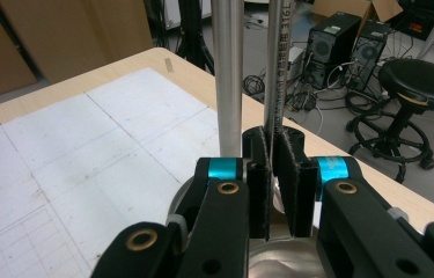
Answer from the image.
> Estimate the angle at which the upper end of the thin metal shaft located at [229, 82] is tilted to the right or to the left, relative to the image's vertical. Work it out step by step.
Ends: upper [227, 0]; lower [231, 155]
Result: 1° left.
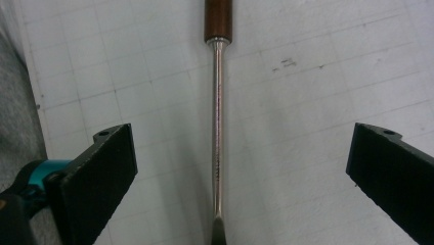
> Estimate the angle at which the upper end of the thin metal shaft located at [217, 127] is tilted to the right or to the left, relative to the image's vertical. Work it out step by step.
Ends: upper [218, 38]; lower [217, 217]
Result: 0°.
